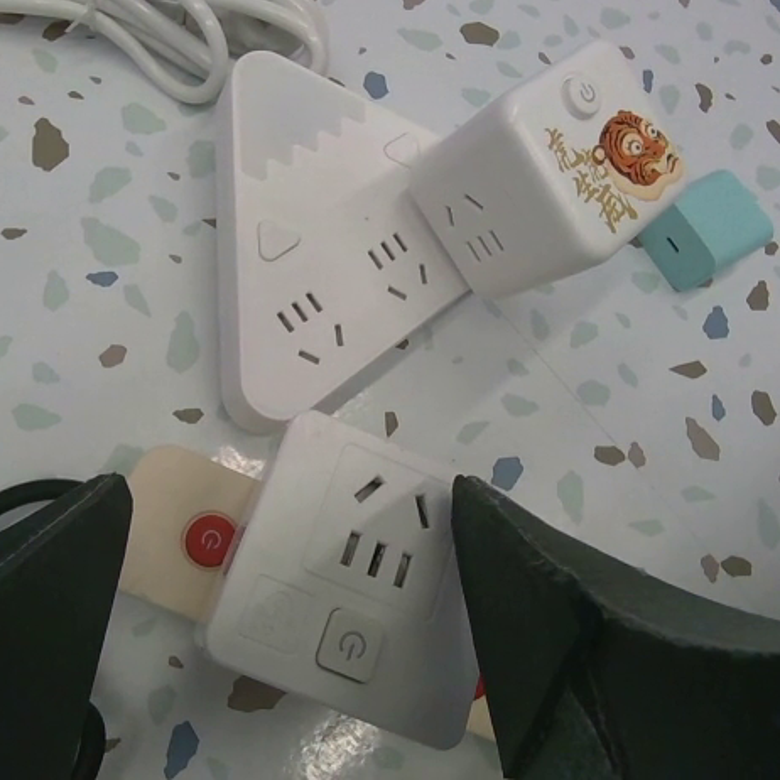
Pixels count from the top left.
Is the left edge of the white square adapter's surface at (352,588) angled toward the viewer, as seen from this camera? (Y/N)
Y
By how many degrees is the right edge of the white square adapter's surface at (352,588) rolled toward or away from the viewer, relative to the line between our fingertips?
away from the viewer by 11 degrees
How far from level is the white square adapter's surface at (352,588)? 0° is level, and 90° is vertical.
4 degrees
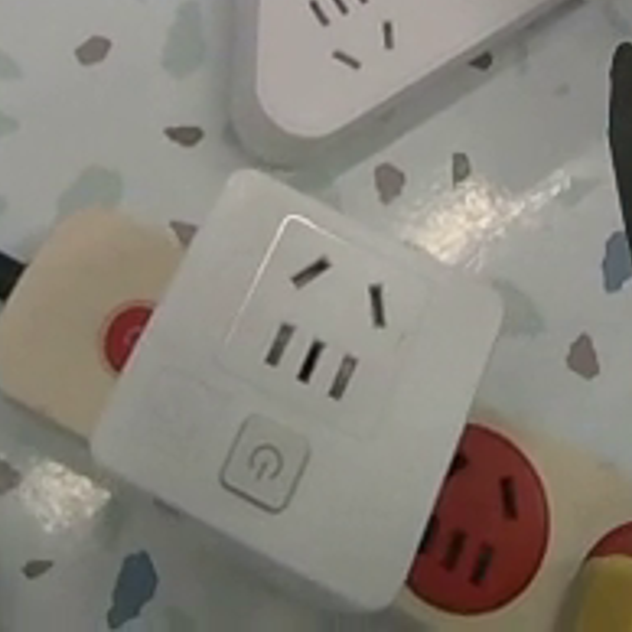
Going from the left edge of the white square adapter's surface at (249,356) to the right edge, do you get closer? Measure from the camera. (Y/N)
N
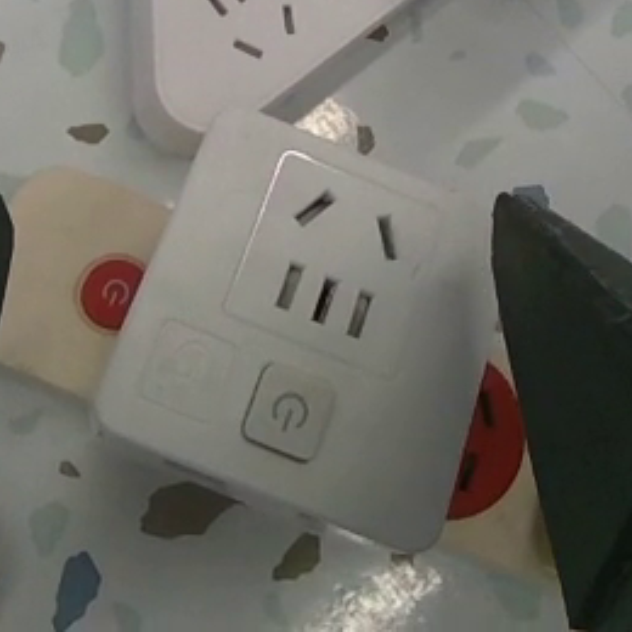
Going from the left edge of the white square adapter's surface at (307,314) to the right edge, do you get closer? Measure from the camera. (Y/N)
N
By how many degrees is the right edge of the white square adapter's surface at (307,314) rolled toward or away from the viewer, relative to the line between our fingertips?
away from the viewer by 10 degrees
